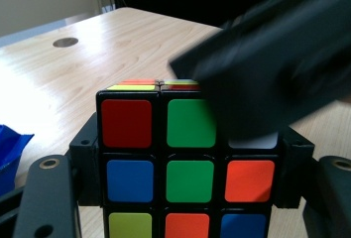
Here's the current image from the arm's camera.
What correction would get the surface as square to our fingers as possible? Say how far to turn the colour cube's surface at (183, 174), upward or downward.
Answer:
Turn it 5 degrees down
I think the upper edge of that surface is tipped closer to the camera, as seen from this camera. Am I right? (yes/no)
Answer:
Yes
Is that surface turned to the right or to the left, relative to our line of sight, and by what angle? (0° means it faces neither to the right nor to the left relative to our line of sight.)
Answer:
5 degrees right
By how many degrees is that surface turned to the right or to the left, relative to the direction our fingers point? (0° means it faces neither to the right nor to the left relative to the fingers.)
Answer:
2 degrees left
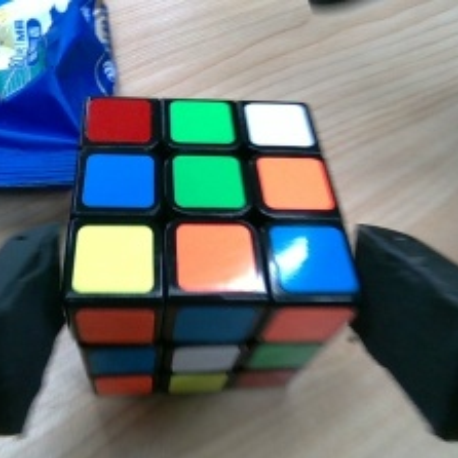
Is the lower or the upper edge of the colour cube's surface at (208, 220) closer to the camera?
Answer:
Lower
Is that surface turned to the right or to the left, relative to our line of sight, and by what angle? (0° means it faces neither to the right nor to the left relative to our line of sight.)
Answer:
9 degrees right
